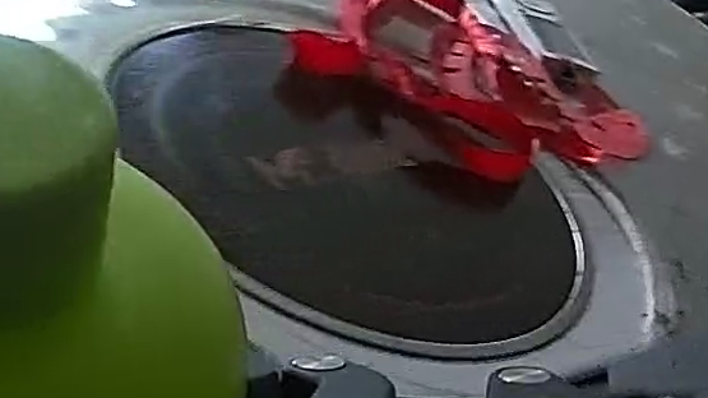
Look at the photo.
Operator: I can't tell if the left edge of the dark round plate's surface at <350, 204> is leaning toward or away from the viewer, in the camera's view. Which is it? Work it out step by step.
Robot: Normal (right, down, forward): [0.37, -0.79, -0.48]
Result: Toward
